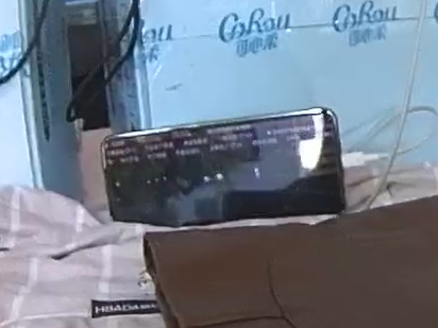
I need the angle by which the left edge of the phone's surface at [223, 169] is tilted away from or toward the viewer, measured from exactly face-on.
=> 3° away
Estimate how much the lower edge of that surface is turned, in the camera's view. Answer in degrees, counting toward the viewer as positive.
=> 7
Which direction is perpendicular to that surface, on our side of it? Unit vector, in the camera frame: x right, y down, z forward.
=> [-0.05, -0.13, -0.99]
